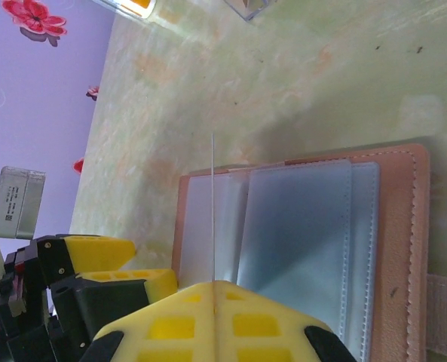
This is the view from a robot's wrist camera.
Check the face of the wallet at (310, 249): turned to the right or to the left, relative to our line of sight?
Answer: To the left.
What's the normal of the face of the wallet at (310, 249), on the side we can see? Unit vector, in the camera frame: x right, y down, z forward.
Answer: x=-0.76, y=-0.21, z=-0.62
